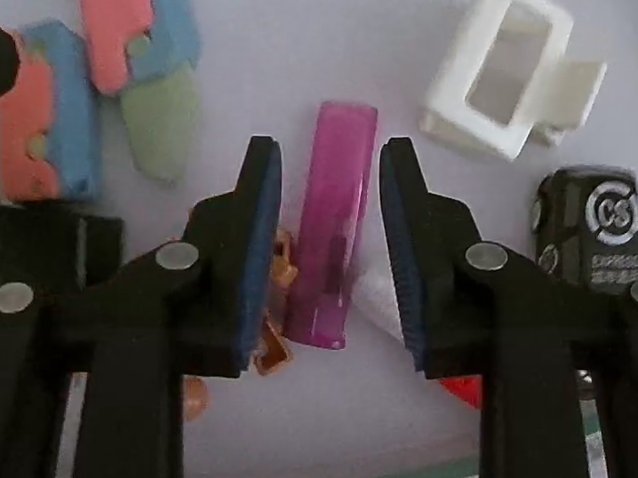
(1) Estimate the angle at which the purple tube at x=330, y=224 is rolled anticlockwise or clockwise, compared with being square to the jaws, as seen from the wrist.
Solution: 12 degrees clockwise.
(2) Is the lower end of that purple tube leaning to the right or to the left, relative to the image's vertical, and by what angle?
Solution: 10 degrees left.
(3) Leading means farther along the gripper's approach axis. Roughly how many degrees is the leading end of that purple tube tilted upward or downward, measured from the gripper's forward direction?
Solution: 51 degrees up.
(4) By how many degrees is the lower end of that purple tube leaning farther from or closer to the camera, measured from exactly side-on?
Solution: 2 degrees closer.
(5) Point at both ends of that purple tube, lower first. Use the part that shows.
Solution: x=308, y=346 and x=351, y=102
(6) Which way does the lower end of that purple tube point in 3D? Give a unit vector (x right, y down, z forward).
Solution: x=-0.17, y=0.99, z=0.00
